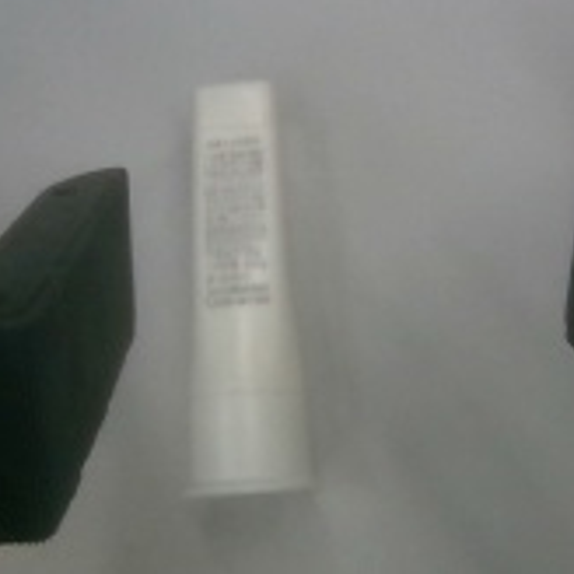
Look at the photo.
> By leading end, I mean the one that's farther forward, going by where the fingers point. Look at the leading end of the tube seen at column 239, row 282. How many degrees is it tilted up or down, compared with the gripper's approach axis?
up by 48 degrees
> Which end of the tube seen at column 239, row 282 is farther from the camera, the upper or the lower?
upper
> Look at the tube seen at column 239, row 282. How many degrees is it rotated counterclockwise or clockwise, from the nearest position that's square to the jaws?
counterclockwise by 7 degrees
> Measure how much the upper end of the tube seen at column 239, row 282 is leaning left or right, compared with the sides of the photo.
left by 4 degrees
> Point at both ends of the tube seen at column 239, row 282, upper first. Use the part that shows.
column 227, row 83 and column 253, row 494
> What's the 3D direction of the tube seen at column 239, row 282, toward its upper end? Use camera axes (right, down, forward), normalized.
(-0.09, -0.96, 0.27)
